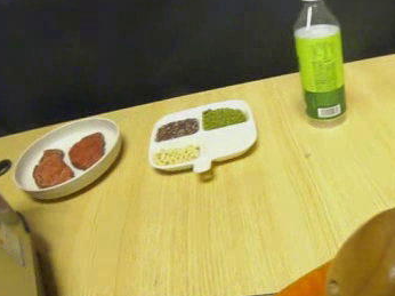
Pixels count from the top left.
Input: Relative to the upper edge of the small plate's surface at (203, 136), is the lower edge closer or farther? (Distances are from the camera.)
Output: Closer
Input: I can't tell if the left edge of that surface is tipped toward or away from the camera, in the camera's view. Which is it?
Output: Away
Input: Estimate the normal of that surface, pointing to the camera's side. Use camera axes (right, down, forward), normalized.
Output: (-0.30, -0.78, -0.55)
